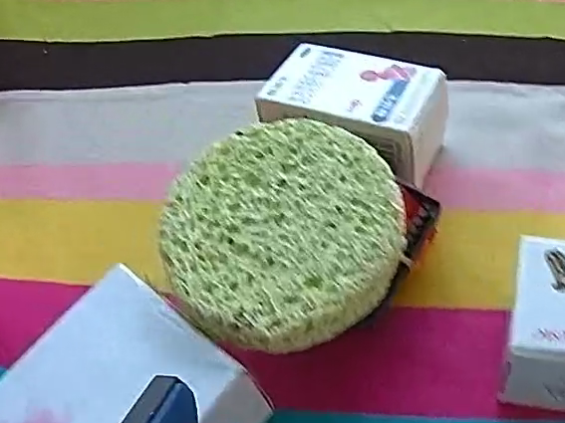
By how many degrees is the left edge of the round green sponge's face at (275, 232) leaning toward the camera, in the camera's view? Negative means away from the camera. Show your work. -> Normal (right, down, forward): x=-0.20, y=-0.54, z=-0.82
Result: -14
